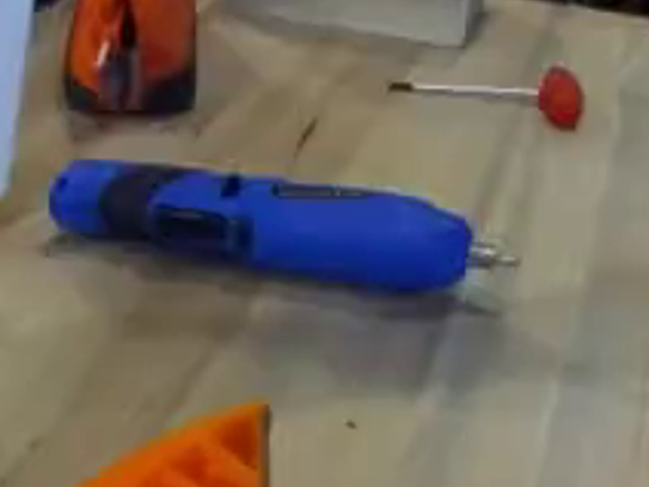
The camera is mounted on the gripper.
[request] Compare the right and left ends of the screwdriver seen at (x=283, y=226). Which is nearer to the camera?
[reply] The right end.
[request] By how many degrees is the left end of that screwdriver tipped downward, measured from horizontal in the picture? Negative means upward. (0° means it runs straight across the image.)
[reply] -8
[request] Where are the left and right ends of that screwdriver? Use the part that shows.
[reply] (x=50, y=192) and (x=515, y=261)
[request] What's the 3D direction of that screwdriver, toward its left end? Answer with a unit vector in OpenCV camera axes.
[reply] [-0.98, -0.15, 0.16]
